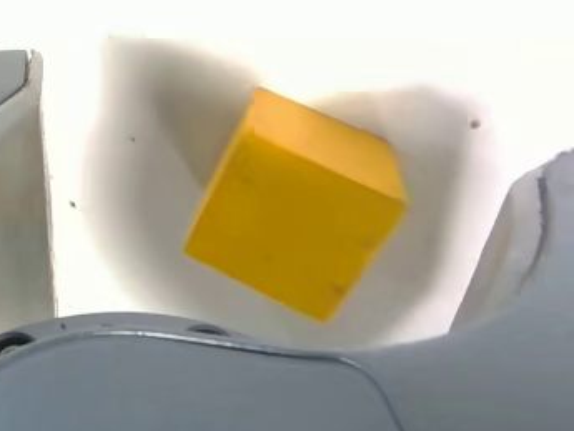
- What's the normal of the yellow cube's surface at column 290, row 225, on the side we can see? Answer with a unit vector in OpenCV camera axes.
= [-0.03, 0.44, -0.90]
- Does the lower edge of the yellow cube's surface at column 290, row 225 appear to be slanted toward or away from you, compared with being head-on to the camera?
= Away
